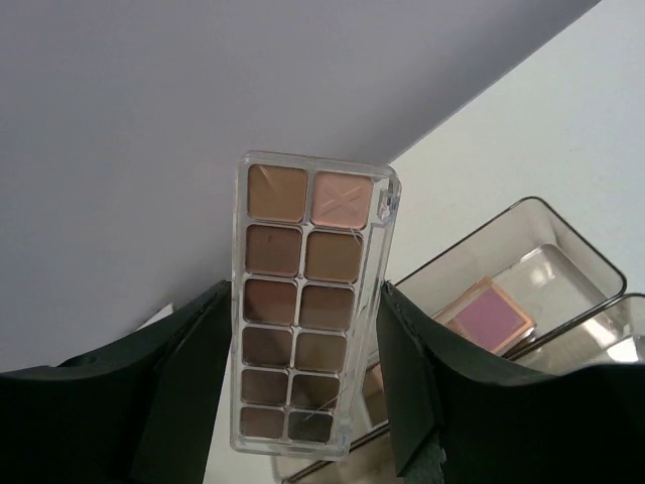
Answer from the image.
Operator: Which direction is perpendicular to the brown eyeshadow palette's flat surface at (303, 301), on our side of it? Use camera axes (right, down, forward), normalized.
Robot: x=0.04, y=0.31, z=-0.95
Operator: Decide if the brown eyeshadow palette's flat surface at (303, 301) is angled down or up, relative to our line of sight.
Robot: Down.
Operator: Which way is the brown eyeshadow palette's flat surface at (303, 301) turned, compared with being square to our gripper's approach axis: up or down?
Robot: Up.
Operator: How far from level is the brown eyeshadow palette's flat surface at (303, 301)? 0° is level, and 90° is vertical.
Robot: 62 degrees.
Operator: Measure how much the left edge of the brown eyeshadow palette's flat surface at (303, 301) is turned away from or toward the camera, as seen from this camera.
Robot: 0 degrees.
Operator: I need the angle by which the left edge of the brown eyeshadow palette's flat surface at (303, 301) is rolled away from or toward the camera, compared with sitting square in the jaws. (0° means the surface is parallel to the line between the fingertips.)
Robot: 2 degrees toward the camera.
